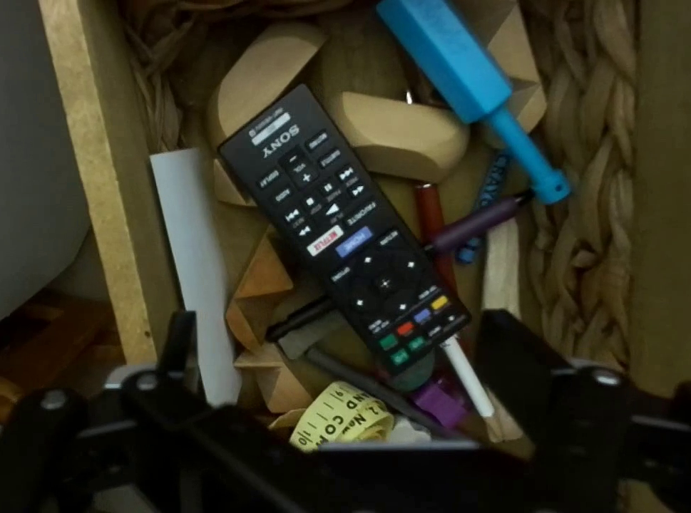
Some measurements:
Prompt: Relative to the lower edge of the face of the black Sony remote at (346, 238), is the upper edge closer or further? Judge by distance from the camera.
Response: Closer.

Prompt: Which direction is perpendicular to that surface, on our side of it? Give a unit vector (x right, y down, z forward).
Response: (0.15, 0.24, -0.96)

